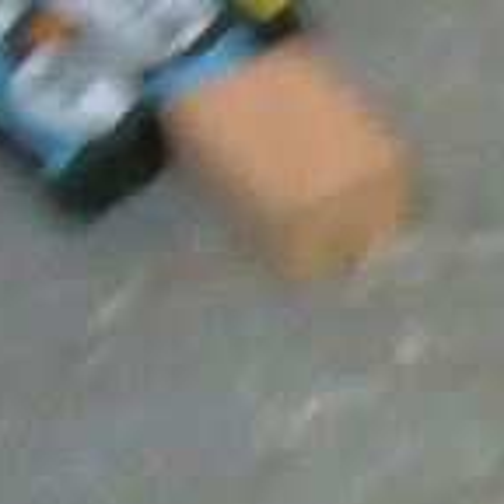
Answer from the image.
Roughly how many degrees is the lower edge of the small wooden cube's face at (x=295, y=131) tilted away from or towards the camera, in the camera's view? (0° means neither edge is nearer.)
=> Towards by 31°.
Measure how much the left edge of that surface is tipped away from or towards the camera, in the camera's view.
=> Away by 3°.
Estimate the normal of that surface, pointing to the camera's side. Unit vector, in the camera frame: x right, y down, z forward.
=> (-0.07, -0.47, -0.88)
